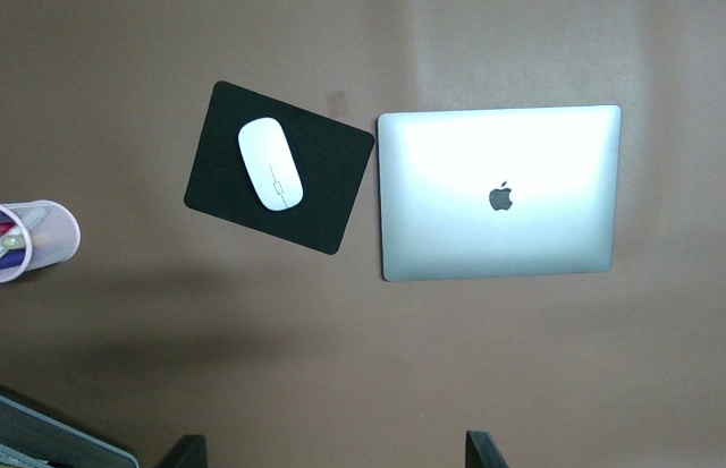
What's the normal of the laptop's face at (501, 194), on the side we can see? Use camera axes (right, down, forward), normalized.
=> [0.01, 0.11, -0.99]
